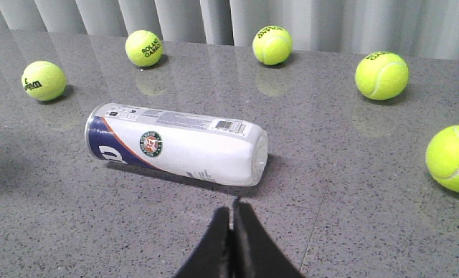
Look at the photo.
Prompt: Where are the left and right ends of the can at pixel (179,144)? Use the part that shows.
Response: (85,127) and (266,159)

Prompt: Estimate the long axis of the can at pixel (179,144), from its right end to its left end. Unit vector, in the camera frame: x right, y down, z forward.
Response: [-0.94, -0.16, 0.30]

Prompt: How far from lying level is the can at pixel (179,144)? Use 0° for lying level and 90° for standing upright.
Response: 2°

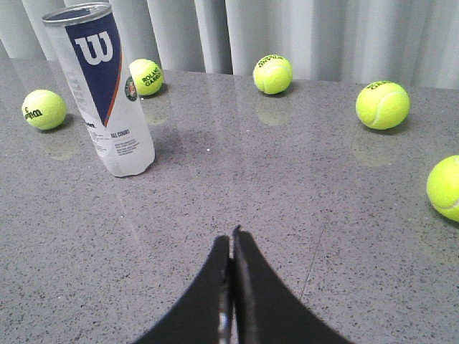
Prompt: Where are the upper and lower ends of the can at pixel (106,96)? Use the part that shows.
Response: (69,6) and (137,173)

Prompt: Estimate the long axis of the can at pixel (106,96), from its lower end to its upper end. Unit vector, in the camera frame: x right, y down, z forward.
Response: [-0.12, -0.73, -0.67]

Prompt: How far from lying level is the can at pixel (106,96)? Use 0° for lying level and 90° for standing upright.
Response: 85°

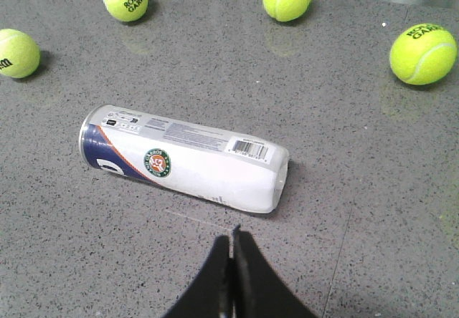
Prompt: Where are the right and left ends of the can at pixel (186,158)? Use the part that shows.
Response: (283,186) and (81,128)

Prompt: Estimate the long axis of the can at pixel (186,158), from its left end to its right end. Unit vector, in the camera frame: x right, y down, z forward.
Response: [0.93, 0.26, -0.27]

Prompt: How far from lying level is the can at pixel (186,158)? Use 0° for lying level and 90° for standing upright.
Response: 1°

